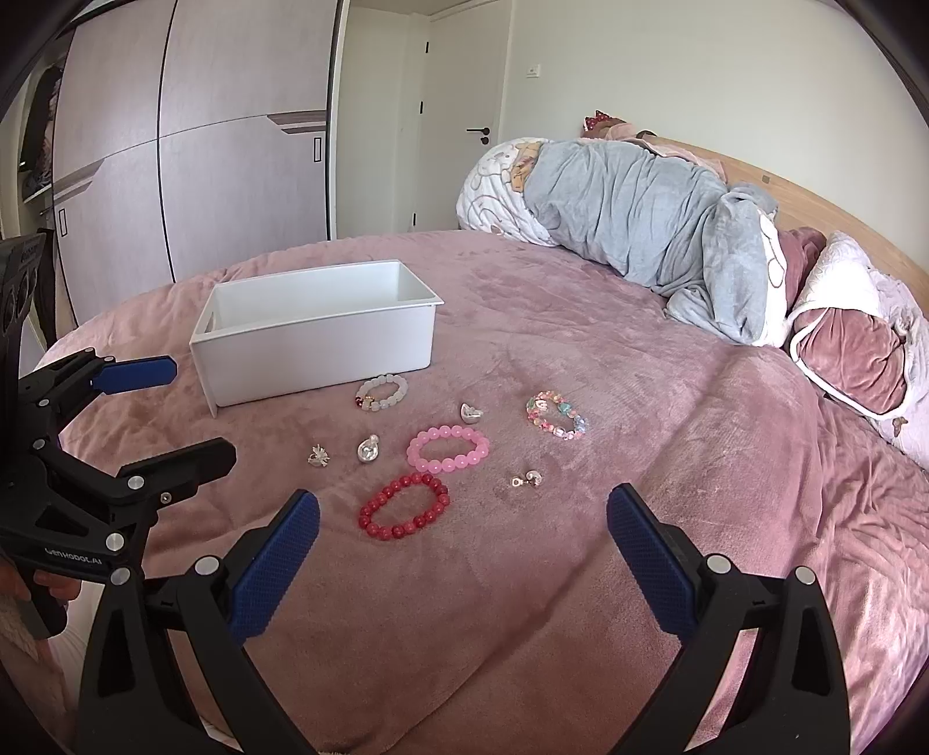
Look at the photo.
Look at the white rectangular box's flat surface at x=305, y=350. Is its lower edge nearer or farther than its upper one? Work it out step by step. Normal (right, down, forward): [0.44, 0.61, -0.66]
Result: Farther.
